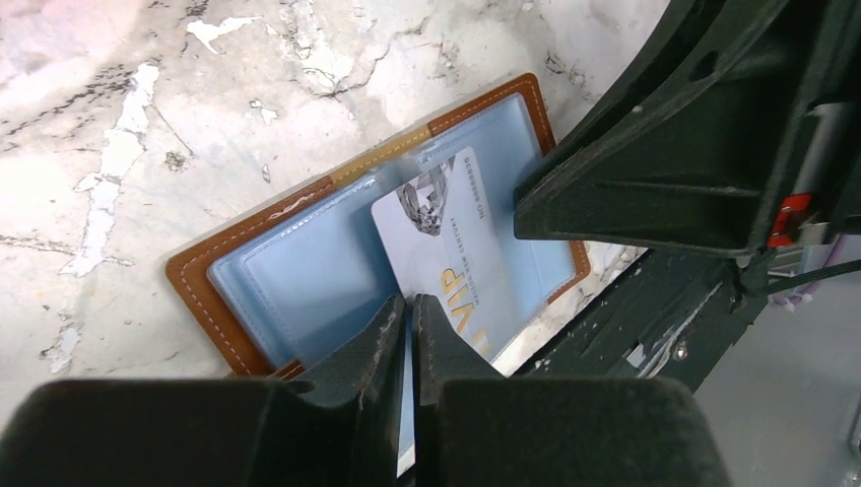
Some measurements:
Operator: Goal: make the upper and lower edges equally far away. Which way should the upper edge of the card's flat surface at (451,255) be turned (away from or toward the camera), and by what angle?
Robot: Turn it 6 degrees away from the camera
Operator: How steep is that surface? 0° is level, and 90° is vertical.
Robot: 6 degrees
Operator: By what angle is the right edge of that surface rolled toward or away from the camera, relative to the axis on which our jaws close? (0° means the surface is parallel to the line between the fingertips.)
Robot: 39 degrees away
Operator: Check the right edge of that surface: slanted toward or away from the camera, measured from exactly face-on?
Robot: Away
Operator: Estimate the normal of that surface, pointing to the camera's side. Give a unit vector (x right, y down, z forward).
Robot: [0.62, 0.06, -0.78]
